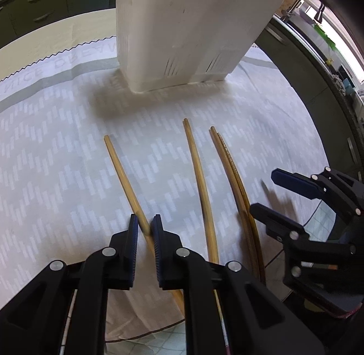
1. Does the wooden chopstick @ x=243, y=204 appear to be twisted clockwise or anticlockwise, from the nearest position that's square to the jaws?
Anticlockwise.
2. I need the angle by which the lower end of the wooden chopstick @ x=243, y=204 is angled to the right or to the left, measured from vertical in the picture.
Right by 17 degrees.
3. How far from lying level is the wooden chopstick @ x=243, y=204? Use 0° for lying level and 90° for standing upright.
1 degree.
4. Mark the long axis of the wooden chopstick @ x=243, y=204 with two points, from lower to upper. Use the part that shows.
x=260, y=285 and x=211, y=126
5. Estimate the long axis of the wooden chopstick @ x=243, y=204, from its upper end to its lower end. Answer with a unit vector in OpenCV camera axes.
(0.37, 0.93, -0.08)
